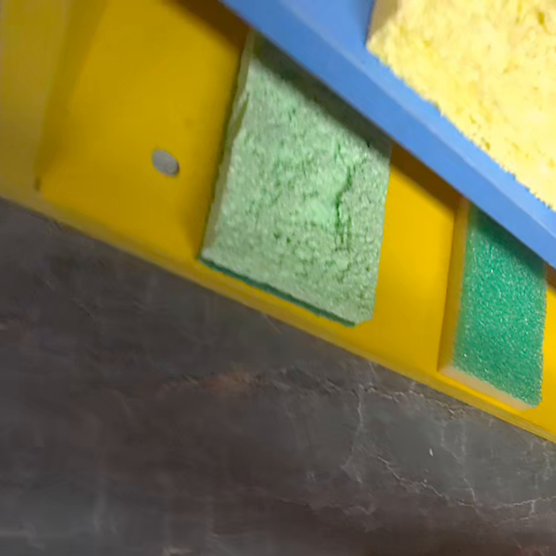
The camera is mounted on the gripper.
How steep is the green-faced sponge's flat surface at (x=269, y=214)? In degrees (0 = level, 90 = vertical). 1 deg
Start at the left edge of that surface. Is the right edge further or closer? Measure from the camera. Further
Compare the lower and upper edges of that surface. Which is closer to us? The lower edge
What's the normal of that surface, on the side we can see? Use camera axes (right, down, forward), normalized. [0.37, -0.38, -0.85]
